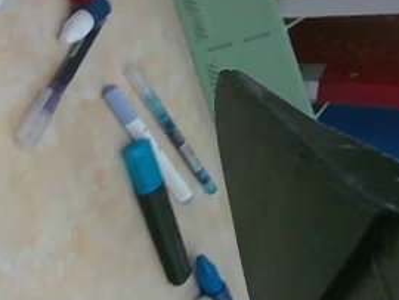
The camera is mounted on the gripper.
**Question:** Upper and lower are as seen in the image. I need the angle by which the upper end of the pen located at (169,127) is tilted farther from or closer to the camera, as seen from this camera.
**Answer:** 32° closer

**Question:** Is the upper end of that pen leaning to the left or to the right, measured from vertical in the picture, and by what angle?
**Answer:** 34° left

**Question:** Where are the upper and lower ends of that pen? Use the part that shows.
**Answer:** (127,65) and (213,192)

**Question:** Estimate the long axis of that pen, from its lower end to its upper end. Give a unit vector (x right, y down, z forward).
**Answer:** x=-0.45, y=-0.69, z=-0.57

